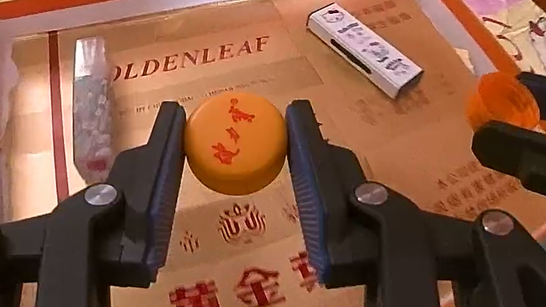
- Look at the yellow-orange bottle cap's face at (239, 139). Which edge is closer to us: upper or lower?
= the lower edge
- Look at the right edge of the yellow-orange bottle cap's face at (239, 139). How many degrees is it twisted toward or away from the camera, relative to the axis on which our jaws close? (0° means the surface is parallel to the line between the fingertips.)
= 2 degrees toward the camera
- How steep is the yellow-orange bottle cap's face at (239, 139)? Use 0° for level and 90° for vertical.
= 8 degrees
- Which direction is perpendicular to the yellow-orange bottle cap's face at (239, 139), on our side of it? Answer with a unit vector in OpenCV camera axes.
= x=0.04, y=-0.39, z=-0.92
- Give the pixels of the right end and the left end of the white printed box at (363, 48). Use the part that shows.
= (412, 89) and (314, 7)
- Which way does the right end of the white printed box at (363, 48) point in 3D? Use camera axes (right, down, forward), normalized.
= x=0.60, y=0.71, z=-0.38
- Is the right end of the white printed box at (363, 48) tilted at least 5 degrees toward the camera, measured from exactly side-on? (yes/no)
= yes
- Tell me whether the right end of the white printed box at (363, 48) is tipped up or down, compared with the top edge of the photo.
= down
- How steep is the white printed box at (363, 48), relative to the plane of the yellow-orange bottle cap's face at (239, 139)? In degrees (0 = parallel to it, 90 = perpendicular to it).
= 6 degrees
